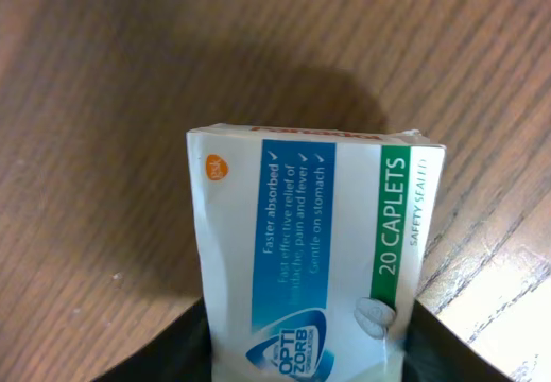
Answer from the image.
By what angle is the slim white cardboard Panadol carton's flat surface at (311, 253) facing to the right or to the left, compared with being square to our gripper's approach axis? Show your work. Normal (right, down, forward): x=-0.10, y=0.14, z=-0.98
Fingers: x=0.09, y=-0.42, z=0.90
Result: 0 deg.
